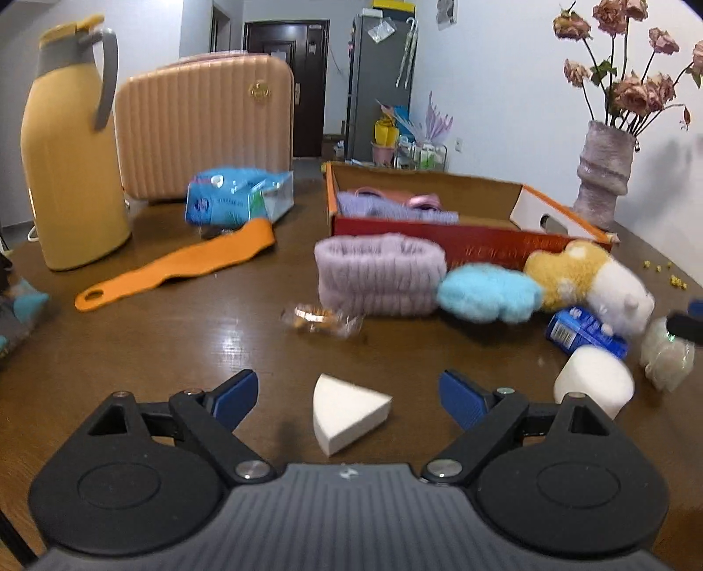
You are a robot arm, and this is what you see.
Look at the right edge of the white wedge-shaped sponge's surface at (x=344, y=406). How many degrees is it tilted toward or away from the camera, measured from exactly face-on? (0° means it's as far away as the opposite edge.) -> 4° away
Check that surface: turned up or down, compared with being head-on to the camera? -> up
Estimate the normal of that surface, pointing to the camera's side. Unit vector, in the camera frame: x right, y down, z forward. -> (0.07, -0.84, -0.53)
